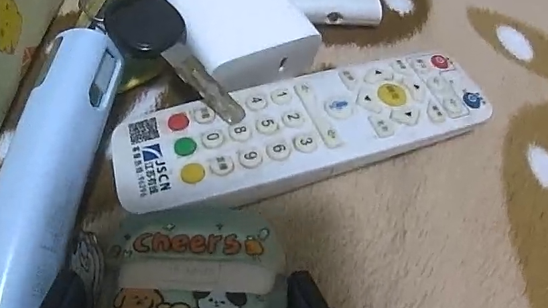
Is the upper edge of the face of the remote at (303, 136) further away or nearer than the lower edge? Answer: Further away
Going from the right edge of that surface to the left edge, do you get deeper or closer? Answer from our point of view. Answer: Closer
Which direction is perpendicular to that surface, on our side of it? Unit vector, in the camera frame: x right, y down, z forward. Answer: [0.07, -0.54, -0.84]
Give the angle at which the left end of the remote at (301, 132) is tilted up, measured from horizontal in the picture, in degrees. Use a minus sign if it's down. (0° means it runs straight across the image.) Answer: -16
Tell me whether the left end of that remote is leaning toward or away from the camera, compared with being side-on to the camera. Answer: Toward
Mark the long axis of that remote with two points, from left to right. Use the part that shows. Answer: (115, 187) and (484, 80)
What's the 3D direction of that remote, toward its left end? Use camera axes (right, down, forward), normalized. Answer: [-0.93, 0.28, -0.25]
